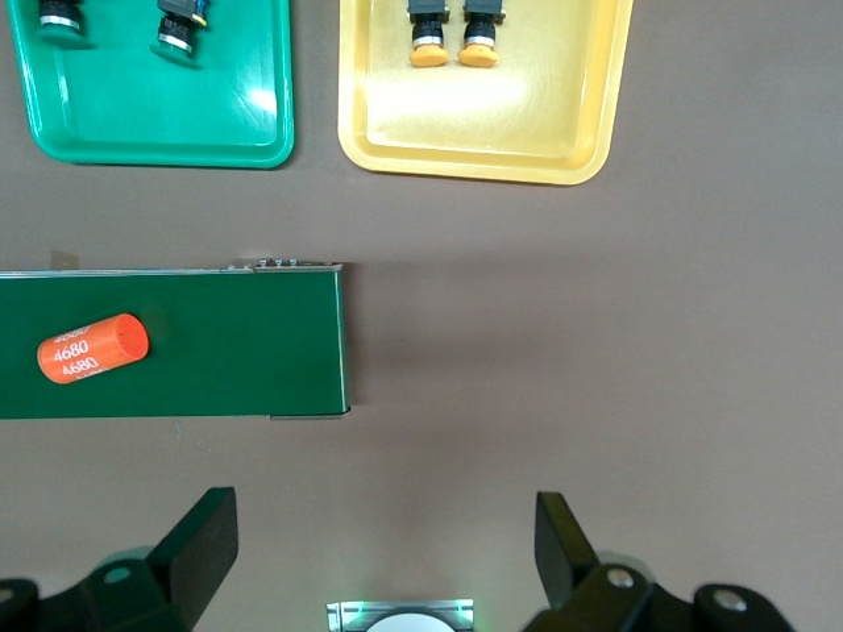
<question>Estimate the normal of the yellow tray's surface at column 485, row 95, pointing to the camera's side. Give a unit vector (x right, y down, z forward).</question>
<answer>[0.01, 0.28, -0.96]</answer>
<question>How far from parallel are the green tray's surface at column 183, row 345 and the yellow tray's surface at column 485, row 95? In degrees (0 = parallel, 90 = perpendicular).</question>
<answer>1 deg.</answer>
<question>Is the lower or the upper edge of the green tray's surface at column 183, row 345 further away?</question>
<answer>The lower edge.</answer>
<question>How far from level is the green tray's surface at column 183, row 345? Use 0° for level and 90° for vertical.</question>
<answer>1 deg.</answer>
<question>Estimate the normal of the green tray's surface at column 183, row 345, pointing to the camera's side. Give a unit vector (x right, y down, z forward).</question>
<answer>[0.02, 0.26, -0.96]</answer>
